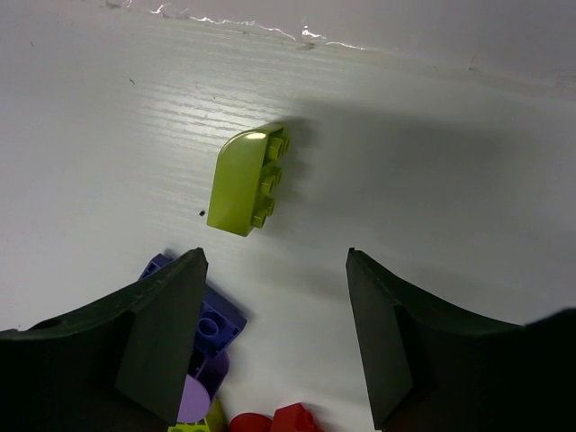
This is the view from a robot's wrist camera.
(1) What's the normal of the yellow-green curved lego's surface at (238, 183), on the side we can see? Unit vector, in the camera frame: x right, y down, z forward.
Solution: x=-0.18, y=0.30, z=-0.94
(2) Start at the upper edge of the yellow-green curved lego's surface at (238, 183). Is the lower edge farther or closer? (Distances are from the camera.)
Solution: Farther.
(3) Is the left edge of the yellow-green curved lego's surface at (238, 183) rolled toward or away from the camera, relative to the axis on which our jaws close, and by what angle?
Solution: Away from the camera by 10 degrees.
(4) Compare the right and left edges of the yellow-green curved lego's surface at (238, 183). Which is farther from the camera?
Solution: The left edge.
